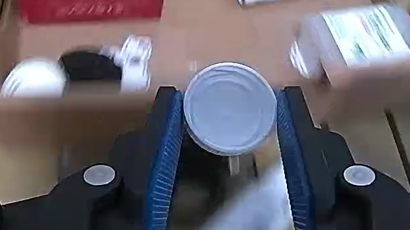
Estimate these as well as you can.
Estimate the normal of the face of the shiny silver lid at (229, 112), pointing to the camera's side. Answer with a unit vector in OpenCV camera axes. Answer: x=0.03, y=-0.16, z=-0.99
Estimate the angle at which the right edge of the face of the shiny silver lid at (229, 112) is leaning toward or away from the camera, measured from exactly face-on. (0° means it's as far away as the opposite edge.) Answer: 5 deg away from the camera
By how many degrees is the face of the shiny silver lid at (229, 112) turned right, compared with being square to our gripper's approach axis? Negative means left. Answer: 5
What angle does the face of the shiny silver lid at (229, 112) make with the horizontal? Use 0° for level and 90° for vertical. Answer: 17 deg
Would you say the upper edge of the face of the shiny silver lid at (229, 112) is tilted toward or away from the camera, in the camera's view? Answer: Away from the camera
